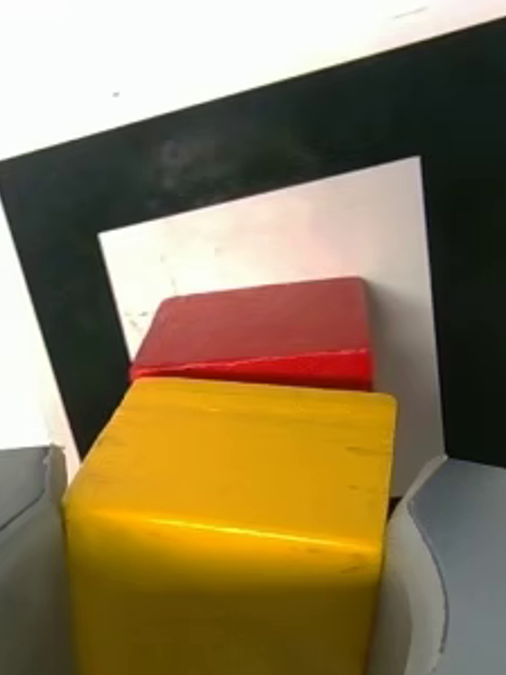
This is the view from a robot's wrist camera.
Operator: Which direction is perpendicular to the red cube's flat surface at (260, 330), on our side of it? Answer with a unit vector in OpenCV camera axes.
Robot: [-0.09, -0.94, -0.33]
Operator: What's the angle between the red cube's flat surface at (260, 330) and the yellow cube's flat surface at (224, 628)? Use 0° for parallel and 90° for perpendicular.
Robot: 87°.
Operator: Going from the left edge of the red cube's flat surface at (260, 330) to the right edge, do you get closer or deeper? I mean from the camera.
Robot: Closer.
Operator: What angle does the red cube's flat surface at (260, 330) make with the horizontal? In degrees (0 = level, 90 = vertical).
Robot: 90°.
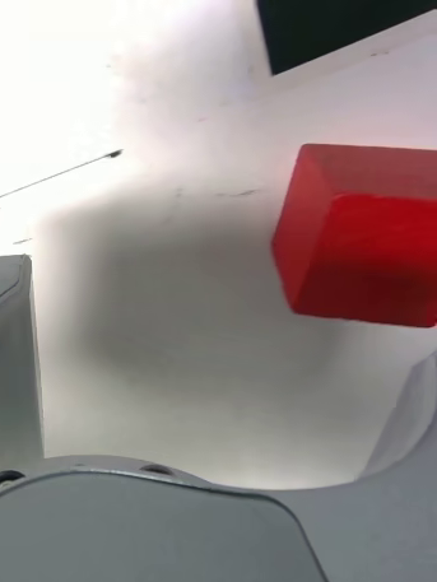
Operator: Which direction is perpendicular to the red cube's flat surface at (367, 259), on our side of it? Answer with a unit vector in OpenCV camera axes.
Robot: [-0.01, 0.57, -0.82]
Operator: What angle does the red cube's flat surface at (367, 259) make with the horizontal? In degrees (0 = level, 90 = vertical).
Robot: 5°.
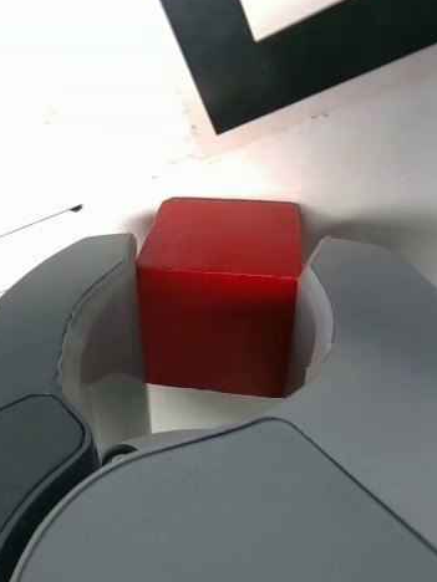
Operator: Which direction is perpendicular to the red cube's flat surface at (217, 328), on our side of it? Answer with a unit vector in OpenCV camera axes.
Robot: [-0.10, 0.49, -0.87]
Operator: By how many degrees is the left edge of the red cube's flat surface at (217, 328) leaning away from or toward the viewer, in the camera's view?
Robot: Away by 7°.
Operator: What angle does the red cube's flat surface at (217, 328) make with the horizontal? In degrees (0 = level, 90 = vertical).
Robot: 5°.
